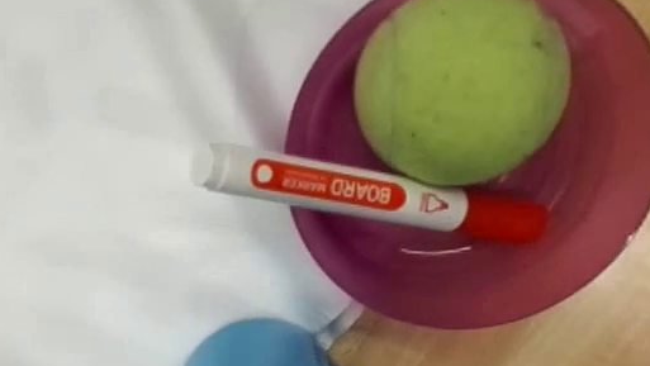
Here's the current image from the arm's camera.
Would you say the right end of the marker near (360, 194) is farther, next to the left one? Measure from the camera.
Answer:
Yes.
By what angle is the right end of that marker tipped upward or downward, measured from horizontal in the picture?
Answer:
11° down.
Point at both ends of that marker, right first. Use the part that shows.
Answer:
(543, 230) and (192, 161)
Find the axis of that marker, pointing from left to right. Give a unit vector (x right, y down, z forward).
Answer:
[0.82, 0.18, 0.55]
